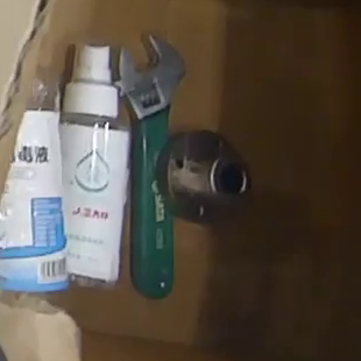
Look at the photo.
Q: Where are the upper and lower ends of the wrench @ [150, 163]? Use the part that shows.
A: [147, 34] and [148, 297]
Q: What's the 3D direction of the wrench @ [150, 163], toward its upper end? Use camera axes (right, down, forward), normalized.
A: (0.04, -1.00, -0.01)
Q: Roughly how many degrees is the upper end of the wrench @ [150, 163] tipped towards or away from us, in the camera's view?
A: 0°.
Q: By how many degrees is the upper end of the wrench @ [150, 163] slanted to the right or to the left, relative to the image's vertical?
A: 0°.
